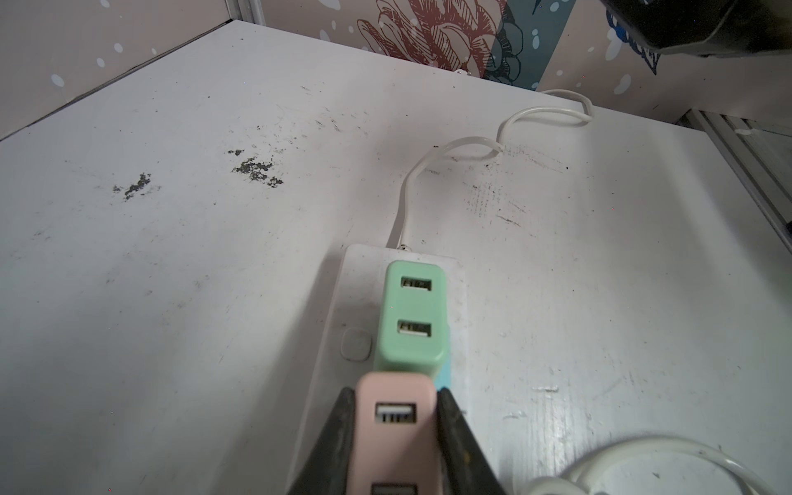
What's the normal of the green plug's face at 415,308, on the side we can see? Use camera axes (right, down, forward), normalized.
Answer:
(0.13, -0.61, -0.78)
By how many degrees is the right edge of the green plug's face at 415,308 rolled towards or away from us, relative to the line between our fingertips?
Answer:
away from us by 7°
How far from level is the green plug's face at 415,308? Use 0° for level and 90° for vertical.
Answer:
3°
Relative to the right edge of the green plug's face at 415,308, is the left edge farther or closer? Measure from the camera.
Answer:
closer
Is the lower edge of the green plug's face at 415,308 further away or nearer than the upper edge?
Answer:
nearer
